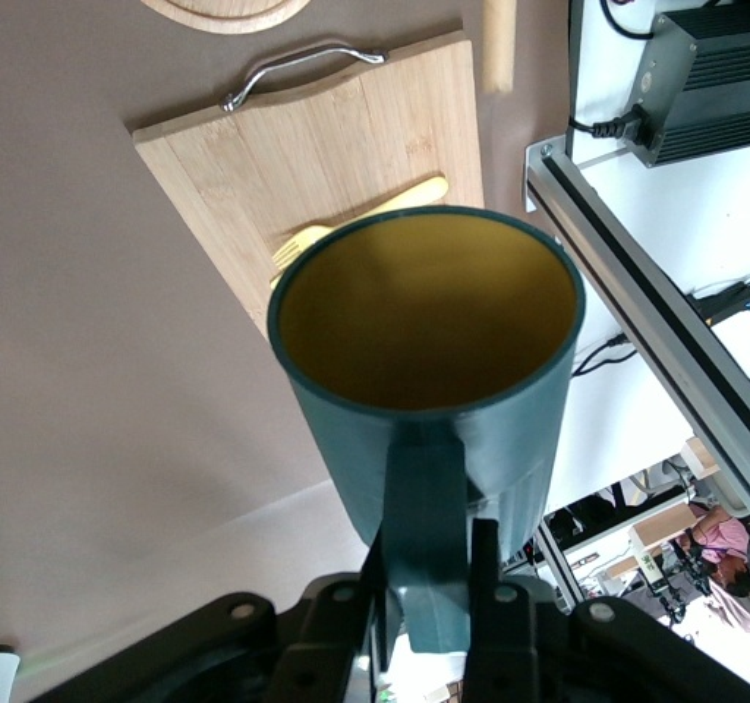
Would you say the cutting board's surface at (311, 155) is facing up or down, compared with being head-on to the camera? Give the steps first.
Normal (right, down, forward): [0.30, 0.76, -0.58]
Result: down
